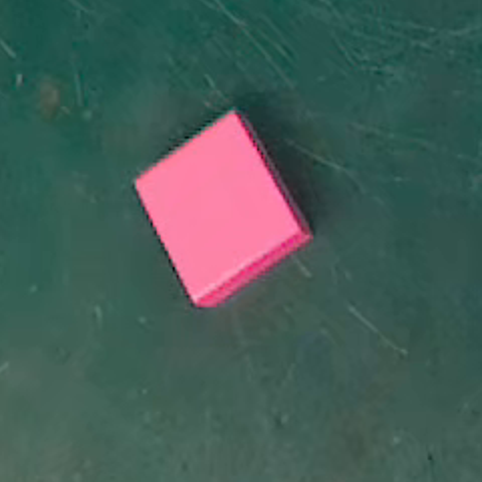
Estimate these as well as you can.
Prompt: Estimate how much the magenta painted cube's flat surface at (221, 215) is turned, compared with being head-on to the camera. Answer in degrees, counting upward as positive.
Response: 5

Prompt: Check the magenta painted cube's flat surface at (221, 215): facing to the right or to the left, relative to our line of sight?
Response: Left.

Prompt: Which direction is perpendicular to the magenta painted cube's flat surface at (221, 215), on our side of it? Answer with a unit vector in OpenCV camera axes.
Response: (-0.24, -0.07, -0.97)

